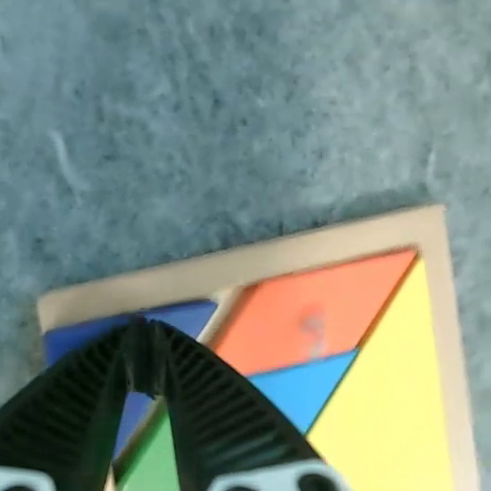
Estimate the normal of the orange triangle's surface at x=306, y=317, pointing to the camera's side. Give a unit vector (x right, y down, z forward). (0.31, 0.09, -0.95)
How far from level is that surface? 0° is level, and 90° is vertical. 2 degrees.
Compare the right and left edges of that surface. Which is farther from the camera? Right.
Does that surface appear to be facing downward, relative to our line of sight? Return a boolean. True
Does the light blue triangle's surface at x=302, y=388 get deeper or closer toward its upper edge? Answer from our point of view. Closer.
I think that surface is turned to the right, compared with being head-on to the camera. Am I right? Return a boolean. True
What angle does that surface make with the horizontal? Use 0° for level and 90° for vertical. 1 degree.
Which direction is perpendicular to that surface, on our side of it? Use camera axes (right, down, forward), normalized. (0.30, 0.11, -0.95)
